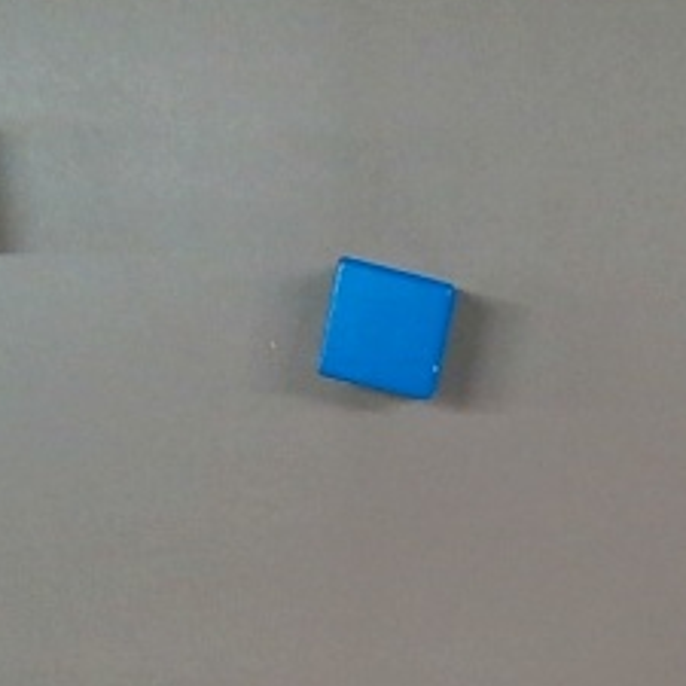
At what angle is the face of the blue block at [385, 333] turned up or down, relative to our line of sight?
up by 1°
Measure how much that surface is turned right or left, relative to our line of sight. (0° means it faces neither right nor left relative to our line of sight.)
left by 6°
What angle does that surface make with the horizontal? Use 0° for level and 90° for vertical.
1°
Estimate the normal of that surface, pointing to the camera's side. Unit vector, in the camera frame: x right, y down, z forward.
x=-0.14, y=-0.01, z=-0.99
